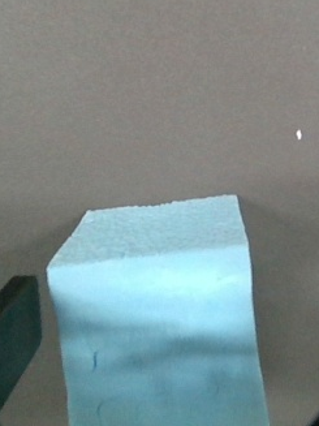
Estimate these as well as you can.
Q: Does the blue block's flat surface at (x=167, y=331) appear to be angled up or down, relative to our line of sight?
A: down
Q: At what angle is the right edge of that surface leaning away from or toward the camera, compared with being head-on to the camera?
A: toward by 2°
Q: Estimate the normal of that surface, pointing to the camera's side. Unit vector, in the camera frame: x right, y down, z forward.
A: [-0.06, 0.21, -0.98]
